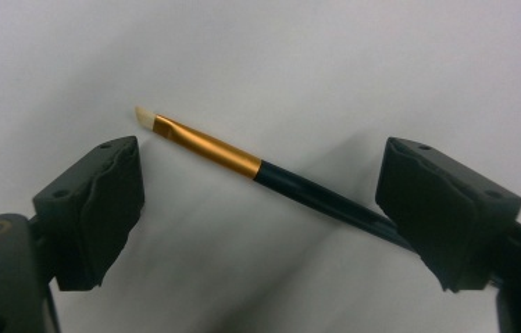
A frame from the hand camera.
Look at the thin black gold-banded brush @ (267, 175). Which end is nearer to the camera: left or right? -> Left
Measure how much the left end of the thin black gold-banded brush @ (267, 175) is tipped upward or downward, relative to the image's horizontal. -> Up by 25°
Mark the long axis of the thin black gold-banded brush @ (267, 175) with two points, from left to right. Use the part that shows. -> (134, 113) and (413, 242)
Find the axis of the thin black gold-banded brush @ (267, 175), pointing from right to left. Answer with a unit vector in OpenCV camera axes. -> x=-0.89, y=-0.41, z=-0.20
